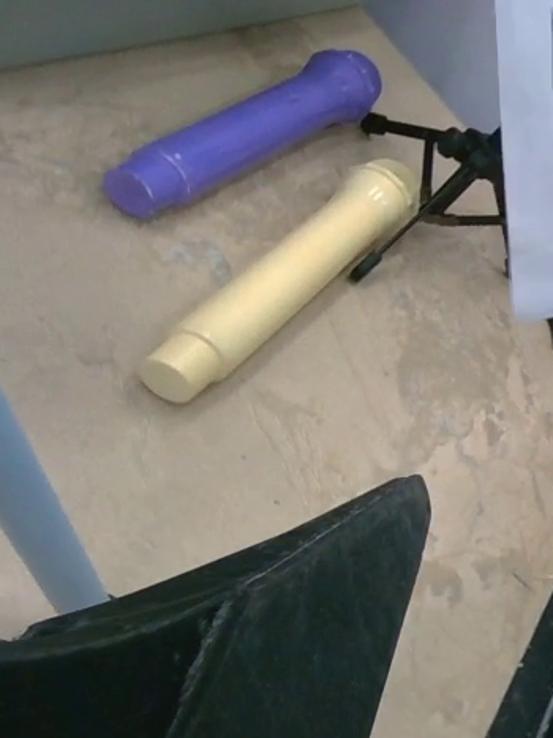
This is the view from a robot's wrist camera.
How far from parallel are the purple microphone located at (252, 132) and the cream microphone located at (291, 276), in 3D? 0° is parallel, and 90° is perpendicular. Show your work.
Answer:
Ends: right (376, 69); left (112, 202)
Axis, left to right (right, down, forward): [0.52, -0.59, 0.62]
Other ends: right (410, 170); left (158, 395)
Other axis, left to right: [0.51, -0.61, 0.61]
Result: 1 degree.
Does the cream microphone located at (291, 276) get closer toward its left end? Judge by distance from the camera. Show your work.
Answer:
Ends: left (158, 395); right (410, 170)
Axis, right to left (right, down, forward): [-0.51, 0.61, -0.61]
Result: Yes.
